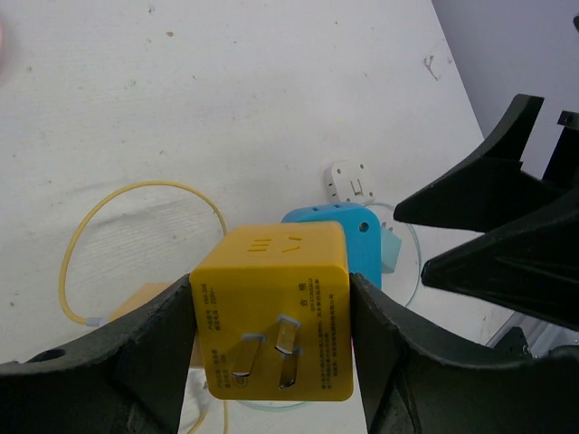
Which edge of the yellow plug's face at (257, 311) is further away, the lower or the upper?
the lower edge
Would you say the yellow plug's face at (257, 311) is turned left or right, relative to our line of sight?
left
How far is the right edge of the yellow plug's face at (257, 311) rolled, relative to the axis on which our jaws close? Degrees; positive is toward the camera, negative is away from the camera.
7
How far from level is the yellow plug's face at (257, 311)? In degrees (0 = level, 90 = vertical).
45°
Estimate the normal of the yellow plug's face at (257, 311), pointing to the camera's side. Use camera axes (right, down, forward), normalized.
(-0.12, 0.18, -0.98)
